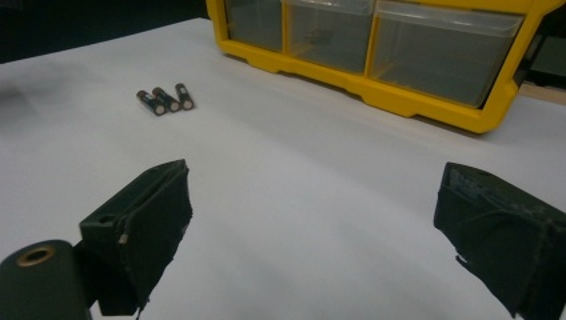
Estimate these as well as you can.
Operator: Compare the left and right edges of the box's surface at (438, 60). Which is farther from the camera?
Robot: The left edge
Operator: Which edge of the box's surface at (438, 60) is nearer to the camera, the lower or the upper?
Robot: The upper edge
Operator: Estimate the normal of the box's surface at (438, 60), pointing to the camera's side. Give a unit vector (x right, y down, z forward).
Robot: x=-0.69, y=0.47, z=-0.56
